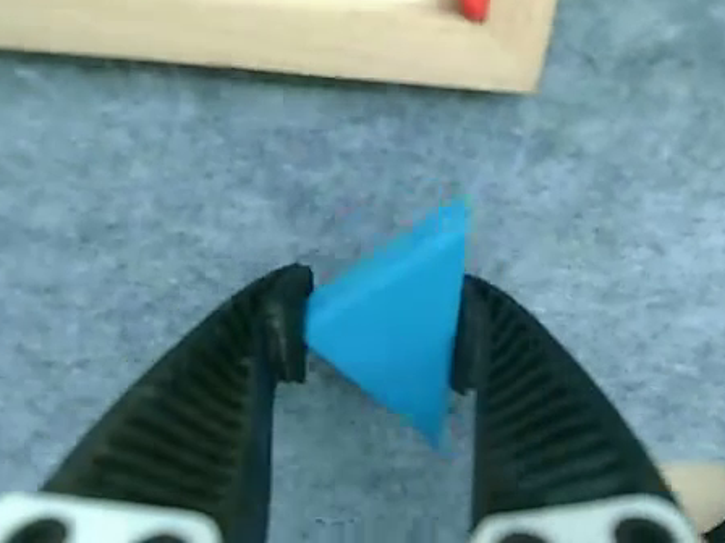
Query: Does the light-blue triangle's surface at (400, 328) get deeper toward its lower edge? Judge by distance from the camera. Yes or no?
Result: Yes.
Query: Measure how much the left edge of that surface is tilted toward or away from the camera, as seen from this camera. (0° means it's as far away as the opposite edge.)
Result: 5° toward the camera.
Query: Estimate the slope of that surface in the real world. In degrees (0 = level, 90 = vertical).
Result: 9°.
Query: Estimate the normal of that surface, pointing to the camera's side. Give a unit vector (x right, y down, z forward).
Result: [0.03, 0.48, -0.88]
